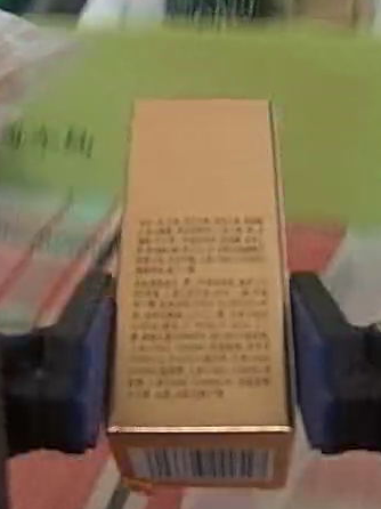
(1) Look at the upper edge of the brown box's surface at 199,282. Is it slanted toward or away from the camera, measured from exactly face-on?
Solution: Away from the camera
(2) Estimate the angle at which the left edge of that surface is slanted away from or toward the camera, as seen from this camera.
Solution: Away from the camera by 3 degrees
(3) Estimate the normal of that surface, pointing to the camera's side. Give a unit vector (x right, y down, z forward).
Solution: [-0.04, -0.60, -0.80]
